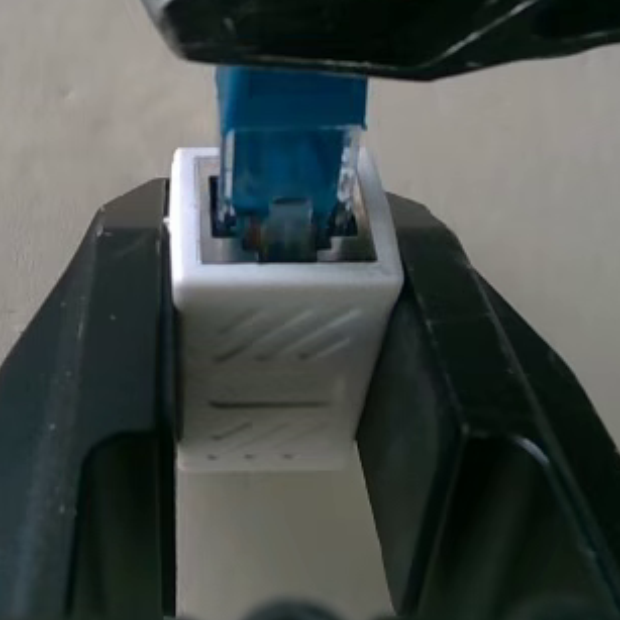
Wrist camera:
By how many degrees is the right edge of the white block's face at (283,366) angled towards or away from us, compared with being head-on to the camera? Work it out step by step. Normal (right, down, forward): (0.12, 0.71, -0.70)
Result: Away from us by 8°
